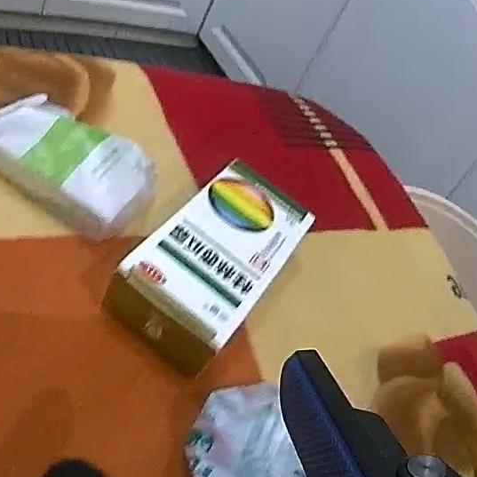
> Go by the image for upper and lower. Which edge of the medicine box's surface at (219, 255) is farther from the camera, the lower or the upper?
the upper edge
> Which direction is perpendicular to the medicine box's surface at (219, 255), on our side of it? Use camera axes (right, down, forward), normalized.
x=0.43, y=-0.63, z=-0.65
